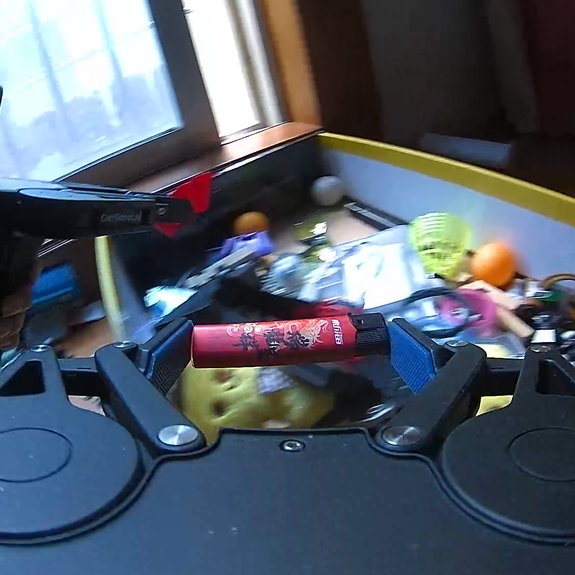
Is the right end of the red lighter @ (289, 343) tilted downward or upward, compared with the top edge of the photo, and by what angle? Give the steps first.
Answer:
Ends: right (388, 331); left (191, 350)
Result: 5° up
